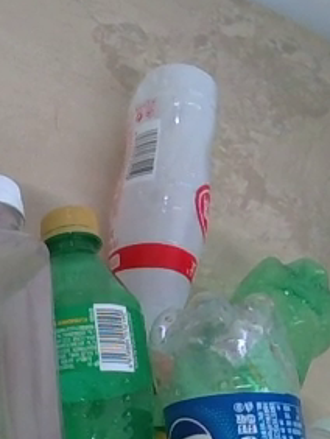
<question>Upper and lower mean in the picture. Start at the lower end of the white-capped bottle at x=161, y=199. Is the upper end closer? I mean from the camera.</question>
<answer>no</answer>
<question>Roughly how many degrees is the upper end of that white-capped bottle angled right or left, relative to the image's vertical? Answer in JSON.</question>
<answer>{"direction": "right", "degrees": 6}</answer>
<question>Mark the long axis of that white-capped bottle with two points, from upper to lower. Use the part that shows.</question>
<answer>x=175, y=64 and x=147, y=325</answer>
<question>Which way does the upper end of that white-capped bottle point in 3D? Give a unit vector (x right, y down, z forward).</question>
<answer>(0.08, -0.88, 0.47)</answer>
